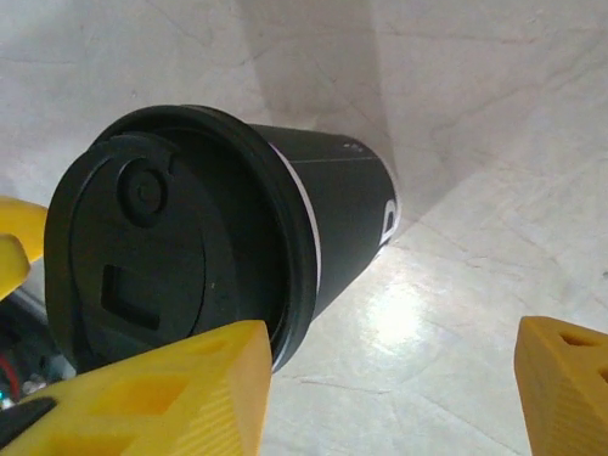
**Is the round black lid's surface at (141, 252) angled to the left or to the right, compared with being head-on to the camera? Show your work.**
Normal (right, down, forward): [-0.51, 0.19, -0.84]
Result: To the left.

